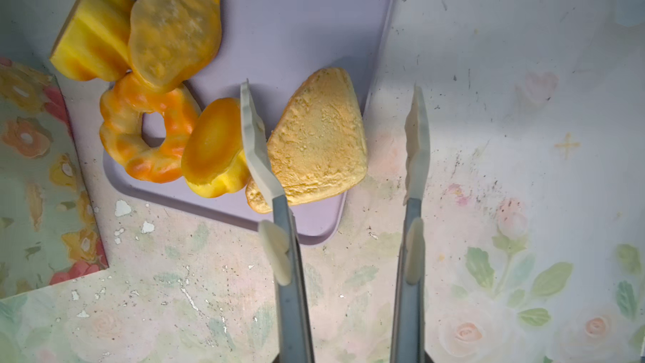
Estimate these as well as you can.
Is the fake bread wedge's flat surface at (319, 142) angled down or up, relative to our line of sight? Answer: up
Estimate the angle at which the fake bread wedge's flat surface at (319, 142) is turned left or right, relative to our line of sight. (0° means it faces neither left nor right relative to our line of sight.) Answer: right by 5 degrees
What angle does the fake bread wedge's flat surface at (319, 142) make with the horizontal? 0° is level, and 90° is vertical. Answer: 17 degrees
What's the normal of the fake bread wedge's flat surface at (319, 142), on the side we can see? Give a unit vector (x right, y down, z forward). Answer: x=0.09, y=-0.21, z=-0.97
